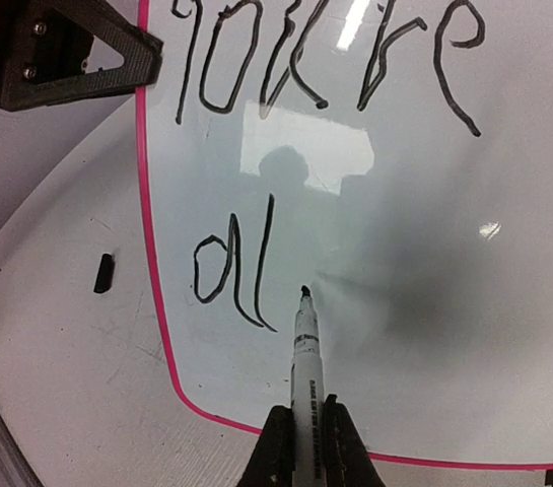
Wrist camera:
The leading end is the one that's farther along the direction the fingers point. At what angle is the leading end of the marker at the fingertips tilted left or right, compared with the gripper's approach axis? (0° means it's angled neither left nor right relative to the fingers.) 0°
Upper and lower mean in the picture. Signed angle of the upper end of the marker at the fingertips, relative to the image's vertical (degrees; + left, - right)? 1
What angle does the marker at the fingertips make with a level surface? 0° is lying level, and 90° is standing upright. 31°
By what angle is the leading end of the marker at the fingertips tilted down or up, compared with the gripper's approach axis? 0°
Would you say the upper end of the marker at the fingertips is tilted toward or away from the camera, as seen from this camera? away from the camera
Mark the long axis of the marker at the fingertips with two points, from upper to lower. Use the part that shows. (306, 286) and (310, 486)
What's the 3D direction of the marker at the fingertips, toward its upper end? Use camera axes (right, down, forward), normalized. x=0.07, y=-0.44, z=0.89
